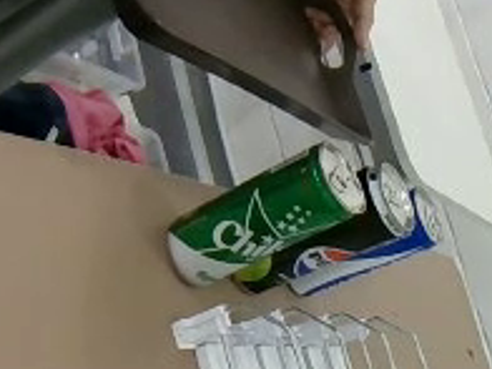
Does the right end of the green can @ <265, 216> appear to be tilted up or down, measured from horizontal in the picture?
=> Up
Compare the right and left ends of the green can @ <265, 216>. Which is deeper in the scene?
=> Left
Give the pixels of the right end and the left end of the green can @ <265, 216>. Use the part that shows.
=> <357, 171> and <174, 264>
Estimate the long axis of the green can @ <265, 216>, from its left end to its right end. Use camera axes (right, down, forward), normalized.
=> (0.76, -0.41, -0.51)
